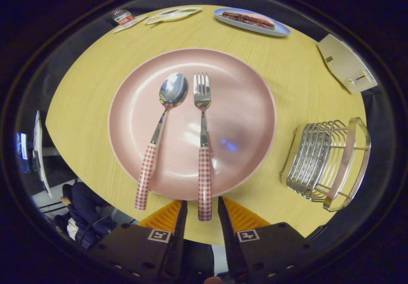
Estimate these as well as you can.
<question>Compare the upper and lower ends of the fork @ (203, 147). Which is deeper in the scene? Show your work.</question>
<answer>Ends: lower (206, 221); upper (202, 72)
Axis, upper to lower (right, down, forward): x=0.02, y=0.97, z=-0.23
Result: upper</answer>
